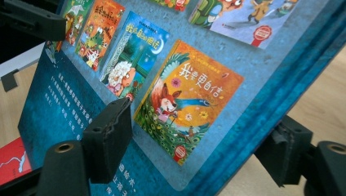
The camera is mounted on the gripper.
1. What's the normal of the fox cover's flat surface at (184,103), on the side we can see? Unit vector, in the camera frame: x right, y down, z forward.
(-0.52, -0.05, -0.85)
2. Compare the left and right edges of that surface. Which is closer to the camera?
the right edge
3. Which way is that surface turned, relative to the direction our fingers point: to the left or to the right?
left
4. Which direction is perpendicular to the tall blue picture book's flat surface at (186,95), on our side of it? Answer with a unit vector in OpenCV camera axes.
(-0.52, -0.04, -0.85)
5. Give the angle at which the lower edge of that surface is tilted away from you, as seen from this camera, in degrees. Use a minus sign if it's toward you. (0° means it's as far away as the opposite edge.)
-3
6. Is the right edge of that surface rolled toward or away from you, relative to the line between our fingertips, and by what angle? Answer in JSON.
{"direction": "toward", "degrees": 32}
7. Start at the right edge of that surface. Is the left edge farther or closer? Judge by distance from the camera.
farther
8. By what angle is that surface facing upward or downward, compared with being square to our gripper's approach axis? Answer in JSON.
{"direction": "up", "degrees": 21}
